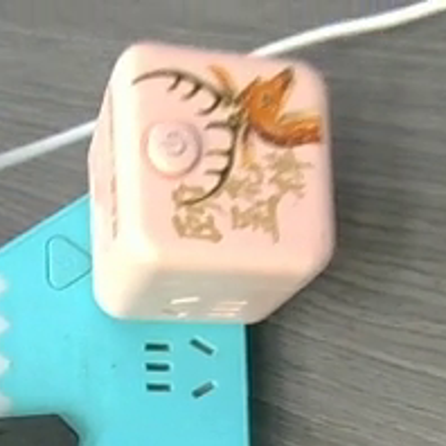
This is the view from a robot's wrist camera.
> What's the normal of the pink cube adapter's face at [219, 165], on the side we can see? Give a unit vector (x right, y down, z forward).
[0.20, -0.29, -0.94]
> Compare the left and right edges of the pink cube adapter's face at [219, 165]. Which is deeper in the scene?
the right edge
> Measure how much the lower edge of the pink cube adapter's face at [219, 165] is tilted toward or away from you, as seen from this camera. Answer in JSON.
{"direction": "toward", "degrees": 21}
